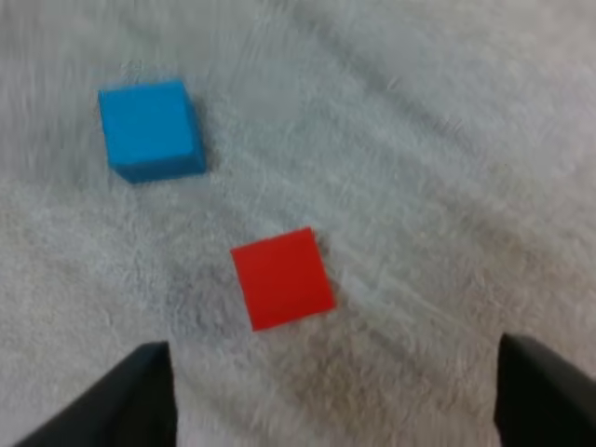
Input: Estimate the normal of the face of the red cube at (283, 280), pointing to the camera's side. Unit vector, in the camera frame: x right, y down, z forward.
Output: [0.07, -0.05, -1.00]
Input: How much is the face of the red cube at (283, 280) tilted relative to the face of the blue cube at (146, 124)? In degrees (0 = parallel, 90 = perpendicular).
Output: 3 degrees
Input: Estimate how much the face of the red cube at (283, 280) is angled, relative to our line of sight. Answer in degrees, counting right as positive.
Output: 2
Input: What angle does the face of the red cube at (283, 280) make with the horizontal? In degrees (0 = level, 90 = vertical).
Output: 4 degrees
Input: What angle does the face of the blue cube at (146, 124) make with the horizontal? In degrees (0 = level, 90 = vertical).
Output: 2 degrees
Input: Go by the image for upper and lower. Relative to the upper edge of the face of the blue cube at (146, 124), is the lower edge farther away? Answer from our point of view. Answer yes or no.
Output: no
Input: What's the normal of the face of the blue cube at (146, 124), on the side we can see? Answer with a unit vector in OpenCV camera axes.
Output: [0.08, -0.10, -0.99]
